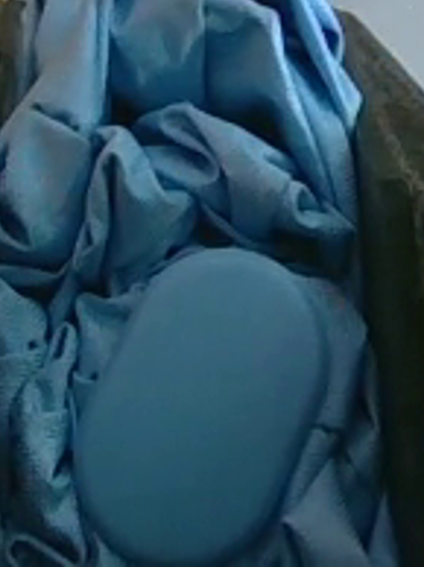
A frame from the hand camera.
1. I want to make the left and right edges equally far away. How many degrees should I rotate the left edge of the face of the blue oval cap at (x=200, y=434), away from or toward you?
turn it 6 deg toward me
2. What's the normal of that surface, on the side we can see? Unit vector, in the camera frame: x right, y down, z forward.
[-0.09, -0.04, -1.00]
